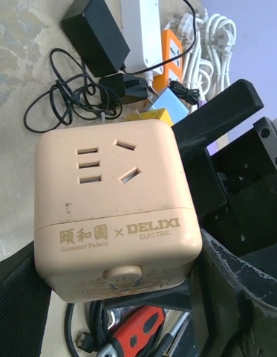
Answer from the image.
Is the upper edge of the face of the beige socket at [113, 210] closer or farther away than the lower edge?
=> Farther away
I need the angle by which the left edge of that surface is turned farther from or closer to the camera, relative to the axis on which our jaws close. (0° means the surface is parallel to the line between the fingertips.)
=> Closer by 2°
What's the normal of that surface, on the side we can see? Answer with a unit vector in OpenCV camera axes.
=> (0.03, -0.49, -0.87)
